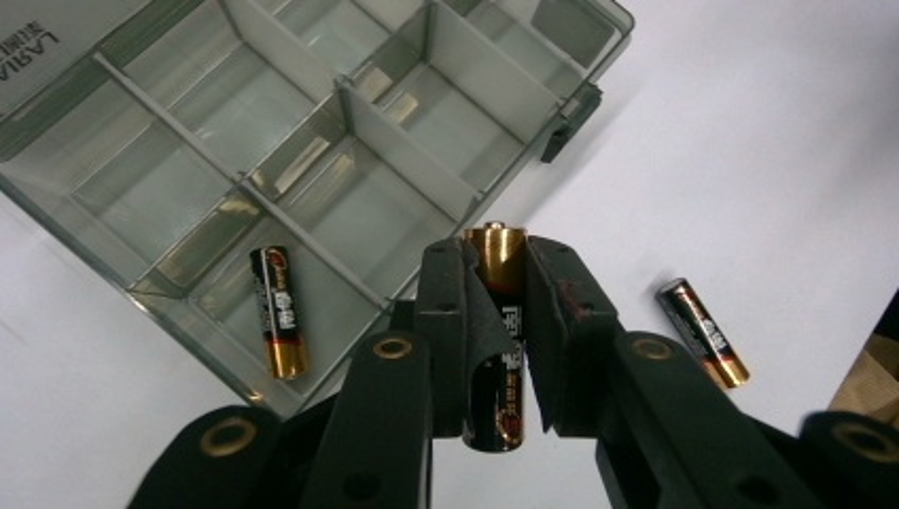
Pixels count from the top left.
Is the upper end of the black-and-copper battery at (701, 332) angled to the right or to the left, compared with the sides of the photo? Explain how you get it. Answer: Ends: upper (667, 283); lower (737, 386)
Result: Left
